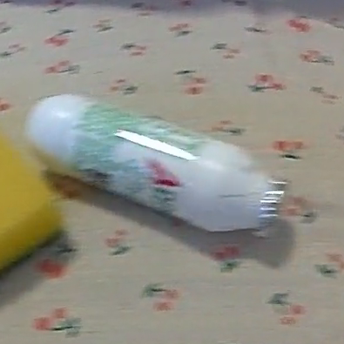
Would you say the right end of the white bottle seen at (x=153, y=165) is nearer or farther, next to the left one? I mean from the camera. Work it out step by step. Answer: Ends: right (x=277, y=218); left (x=26, y=119)
Axis, left to right (right, down, forward): x=0.90, y=0.35, z=-0.24
Result: Nearer.
